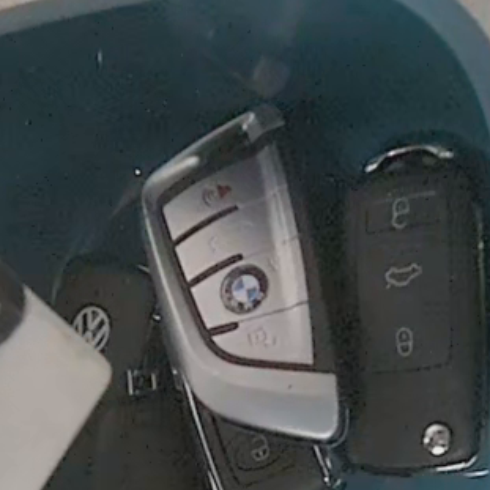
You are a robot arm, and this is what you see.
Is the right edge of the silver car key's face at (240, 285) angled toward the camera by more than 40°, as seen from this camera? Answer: no
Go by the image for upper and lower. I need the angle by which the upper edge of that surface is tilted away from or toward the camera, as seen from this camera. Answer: 26° away
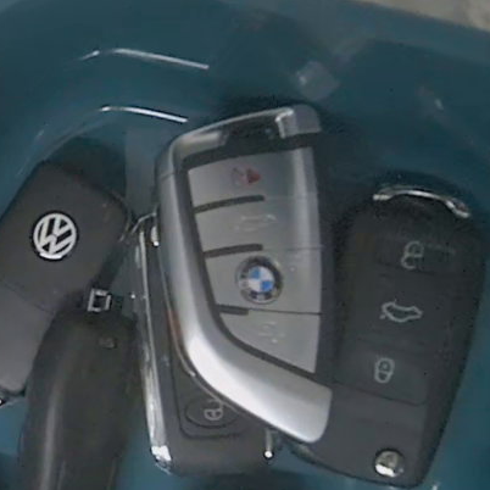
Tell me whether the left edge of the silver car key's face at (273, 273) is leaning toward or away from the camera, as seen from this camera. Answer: toward
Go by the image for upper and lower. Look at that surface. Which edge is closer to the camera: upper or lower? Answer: lower
